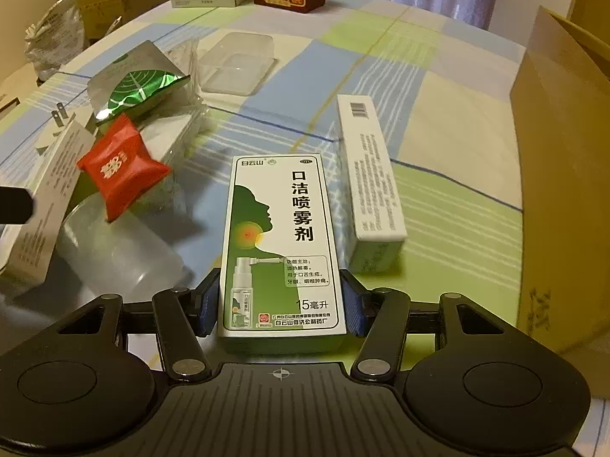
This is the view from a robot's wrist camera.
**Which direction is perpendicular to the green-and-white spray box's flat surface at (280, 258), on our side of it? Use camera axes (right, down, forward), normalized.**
[0.04, -0.55, -0.83]

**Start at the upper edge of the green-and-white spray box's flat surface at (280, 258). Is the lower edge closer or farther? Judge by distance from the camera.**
Closer.

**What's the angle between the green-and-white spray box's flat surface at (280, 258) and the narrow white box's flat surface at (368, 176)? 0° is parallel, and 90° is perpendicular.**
3°.

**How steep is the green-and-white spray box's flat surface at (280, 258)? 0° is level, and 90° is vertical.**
1°.

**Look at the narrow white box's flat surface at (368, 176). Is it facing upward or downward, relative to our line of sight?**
Up.

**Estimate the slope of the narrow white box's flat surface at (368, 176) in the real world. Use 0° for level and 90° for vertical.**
3°.

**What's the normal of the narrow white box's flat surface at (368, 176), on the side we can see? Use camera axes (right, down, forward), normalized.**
[-0.01, -0.56, -0.83]

